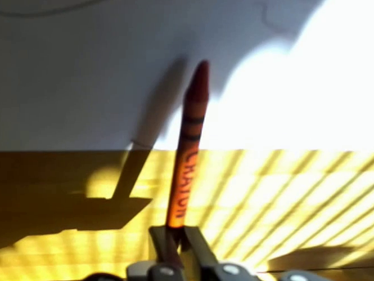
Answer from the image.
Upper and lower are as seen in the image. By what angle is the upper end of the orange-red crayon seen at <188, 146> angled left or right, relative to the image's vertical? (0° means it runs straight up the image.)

Right by 9 degrees.

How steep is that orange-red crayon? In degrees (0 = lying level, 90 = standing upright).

20 degrees.

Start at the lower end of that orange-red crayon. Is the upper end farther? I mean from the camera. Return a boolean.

False

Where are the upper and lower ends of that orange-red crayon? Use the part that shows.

<202, 60> and <175, 228>

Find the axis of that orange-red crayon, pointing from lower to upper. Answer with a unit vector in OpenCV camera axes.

x=0.11, y=-0.81, z=-0.57

